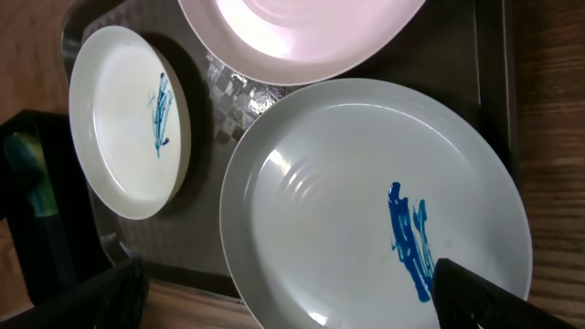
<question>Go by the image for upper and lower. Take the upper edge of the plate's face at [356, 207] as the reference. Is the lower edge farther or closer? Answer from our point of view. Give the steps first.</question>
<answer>Normal (right, down, forward): (-0.48, 0.15, -0.87)
Result: Farther</answer>
